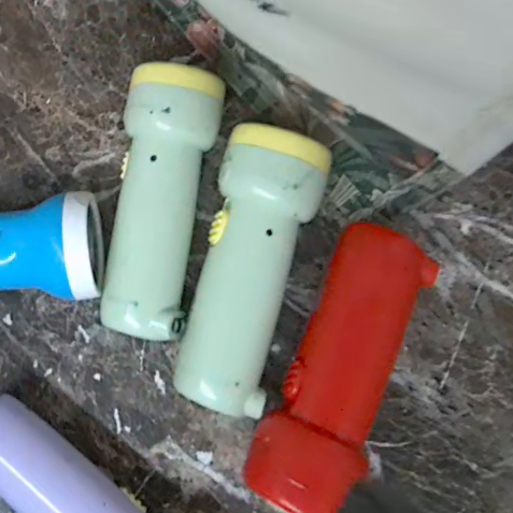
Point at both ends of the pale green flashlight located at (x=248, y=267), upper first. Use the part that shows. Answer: (x=287, y=130) and (x=207, y=407)
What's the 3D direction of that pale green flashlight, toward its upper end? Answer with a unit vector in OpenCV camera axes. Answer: x=0.30, y=-0.95, z=0.04
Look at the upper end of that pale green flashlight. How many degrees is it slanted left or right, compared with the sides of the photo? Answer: right by 16°
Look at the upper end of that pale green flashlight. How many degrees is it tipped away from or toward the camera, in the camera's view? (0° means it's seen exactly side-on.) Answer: away by 1°
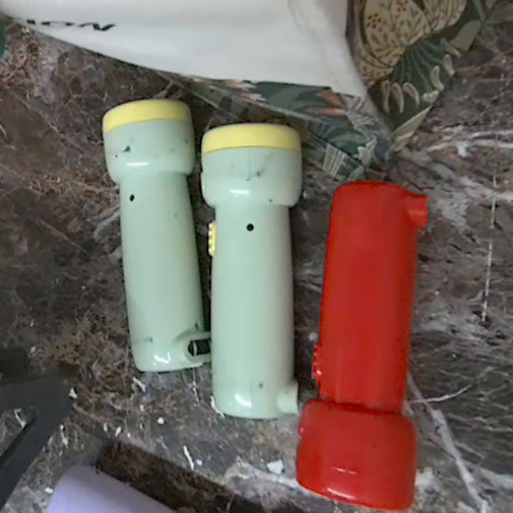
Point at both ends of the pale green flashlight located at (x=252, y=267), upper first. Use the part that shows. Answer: (x=250, y=123) and (x=253, y=417)
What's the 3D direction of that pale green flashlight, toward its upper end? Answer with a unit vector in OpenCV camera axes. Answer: x=0.00, y=-1.00, z=0.01
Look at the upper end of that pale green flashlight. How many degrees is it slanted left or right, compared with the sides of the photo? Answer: left by 1°
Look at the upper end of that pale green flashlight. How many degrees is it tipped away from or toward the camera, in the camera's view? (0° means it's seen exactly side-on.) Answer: 0°
